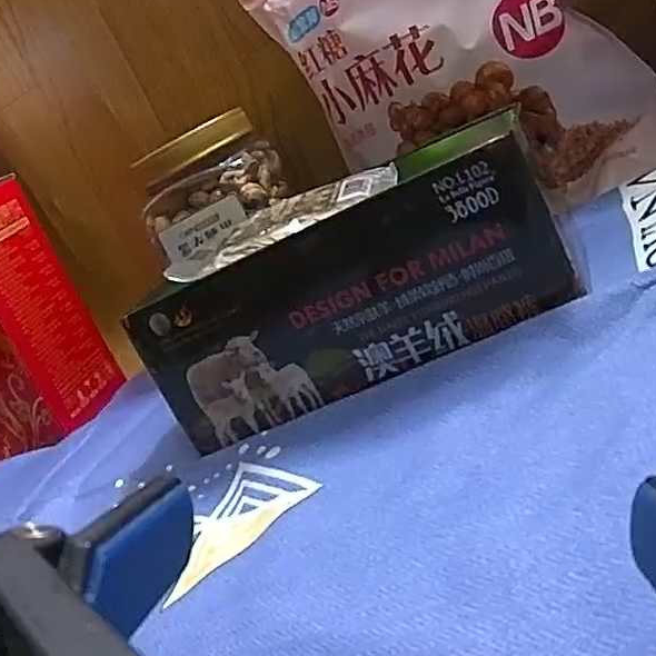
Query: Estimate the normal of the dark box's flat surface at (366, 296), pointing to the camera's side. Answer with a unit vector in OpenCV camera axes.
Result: (-0.21, 0.39, -0.90)
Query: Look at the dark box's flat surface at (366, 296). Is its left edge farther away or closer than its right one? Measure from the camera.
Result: Farther away.
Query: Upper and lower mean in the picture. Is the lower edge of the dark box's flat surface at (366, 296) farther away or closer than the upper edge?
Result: Farther away.
